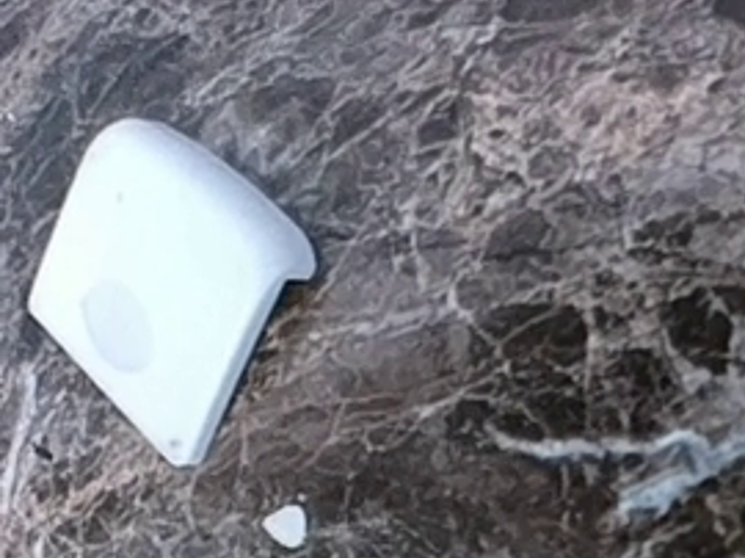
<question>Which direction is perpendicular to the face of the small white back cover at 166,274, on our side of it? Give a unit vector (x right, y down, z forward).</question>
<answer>(-0.51, -0.21, -0.83)</answer>
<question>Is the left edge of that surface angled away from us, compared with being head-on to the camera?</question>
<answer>Yes</answer>
